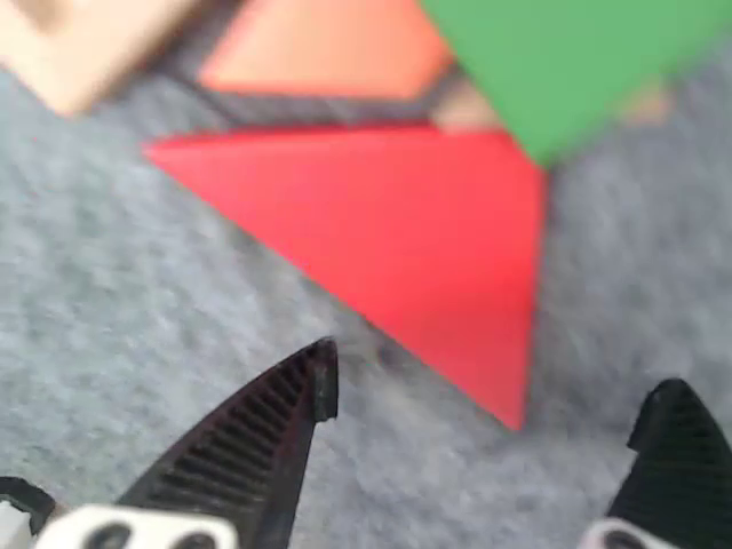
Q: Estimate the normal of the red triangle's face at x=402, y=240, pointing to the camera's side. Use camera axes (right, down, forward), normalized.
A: x=-0.10, y=0.52, z=-0.85
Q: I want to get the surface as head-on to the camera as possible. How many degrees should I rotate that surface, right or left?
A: Turn it right by 2 degrees.
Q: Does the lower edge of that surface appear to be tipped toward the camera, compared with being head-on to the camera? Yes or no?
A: No.
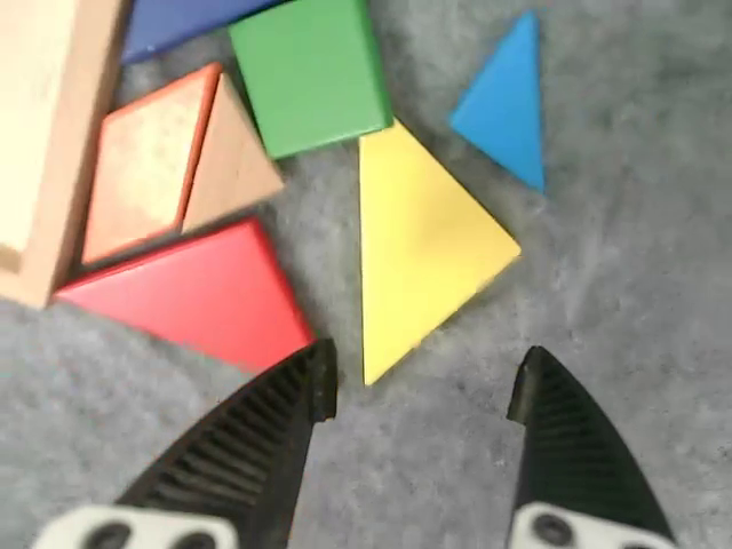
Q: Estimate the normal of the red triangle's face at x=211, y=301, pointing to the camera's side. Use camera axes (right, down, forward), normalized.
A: x=-0.01, y=0.40, z=-0.92
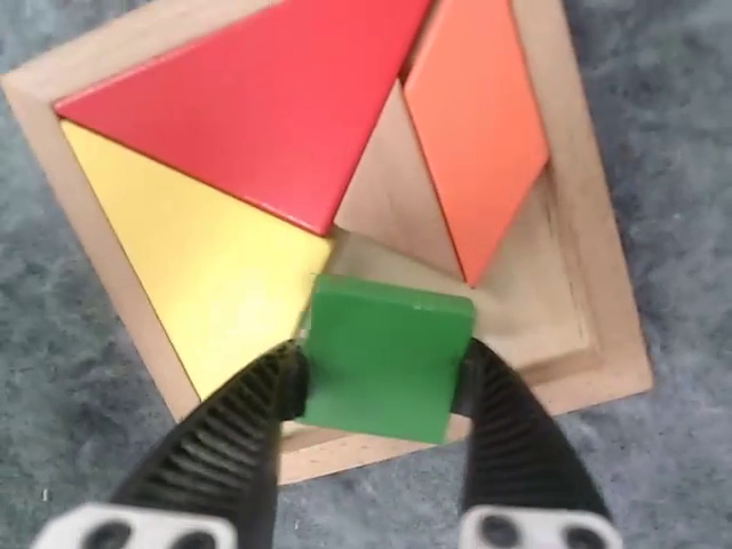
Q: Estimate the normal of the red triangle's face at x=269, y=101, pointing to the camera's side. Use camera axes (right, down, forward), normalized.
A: x=-0.12, y=0.30, z=-0.94
